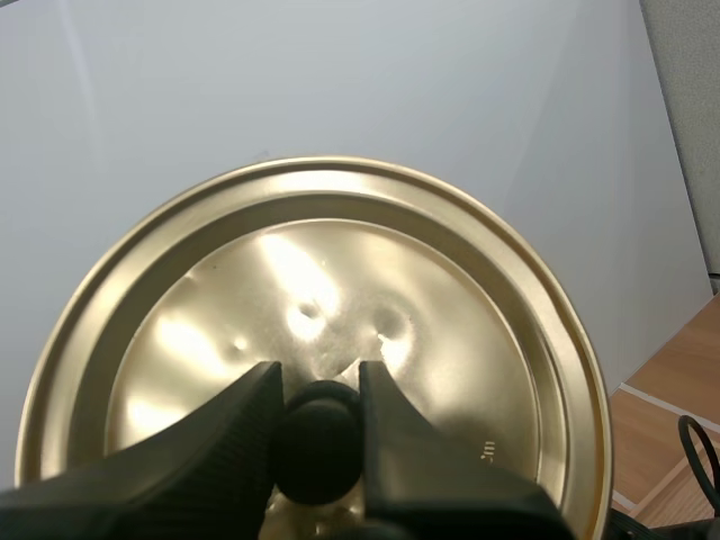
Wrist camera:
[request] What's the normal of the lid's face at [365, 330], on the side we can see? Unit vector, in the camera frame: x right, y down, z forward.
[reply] x=0.01, y=-0.13, z=-0.99
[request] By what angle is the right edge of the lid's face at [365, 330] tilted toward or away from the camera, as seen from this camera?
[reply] 1° away
